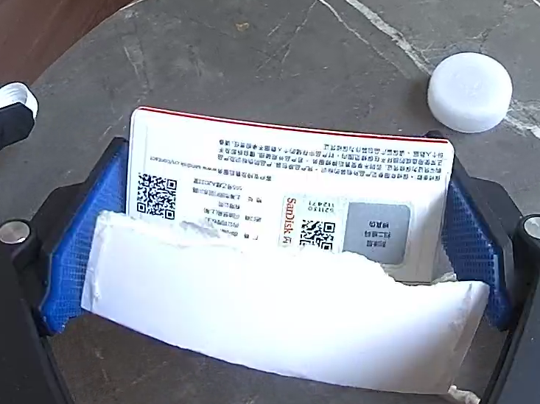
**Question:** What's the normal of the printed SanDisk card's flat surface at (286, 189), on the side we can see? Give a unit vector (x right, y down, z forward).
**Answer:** (-0.15, 0.20, -0.97)

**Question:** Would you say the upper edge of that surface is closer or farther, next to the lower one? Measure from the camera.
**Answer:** Closer.

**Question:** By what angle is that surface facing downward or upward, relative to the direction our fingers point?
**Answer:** 26 deg upward.

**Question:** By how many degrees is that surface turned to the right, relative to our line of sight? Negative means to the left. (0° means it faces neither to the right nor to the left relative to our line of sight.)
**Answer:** -7

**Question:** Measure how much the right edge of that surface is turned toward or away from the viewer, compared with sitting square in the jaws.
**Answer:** 8 deg toward the viewer.

